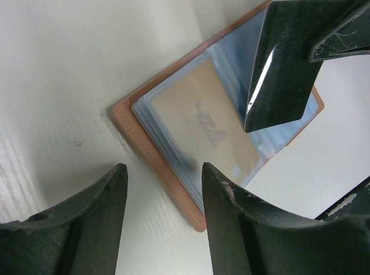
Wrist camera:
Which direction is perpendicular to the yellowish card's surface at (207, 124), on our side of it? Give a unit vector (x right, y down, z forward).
(0.50, 0.01, -0.87)

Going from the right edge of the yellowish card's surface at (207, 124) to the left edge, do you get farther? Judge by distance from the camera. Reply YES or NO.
NO

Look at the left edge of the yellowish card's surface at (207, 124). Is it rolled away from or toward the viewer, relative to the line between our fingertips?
toward

